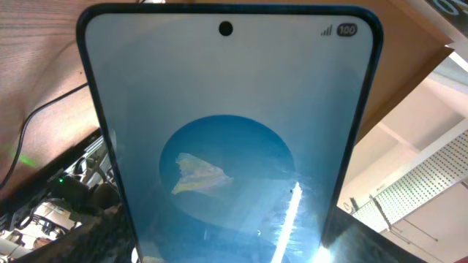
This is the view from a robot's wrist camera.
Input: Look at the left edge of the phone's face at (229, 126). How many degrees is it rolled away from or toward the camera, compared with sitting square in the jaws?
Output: away from the camera by 1 degree
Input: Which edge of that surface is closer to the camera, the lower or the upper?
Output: the upper edge
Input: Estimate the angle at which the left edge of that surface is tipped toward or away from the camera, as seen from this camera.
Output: away from the camera by 2 degrees
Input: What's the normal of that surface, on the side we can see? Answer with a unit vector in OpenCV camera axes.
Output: [-0.02, 0.41, -0.91]
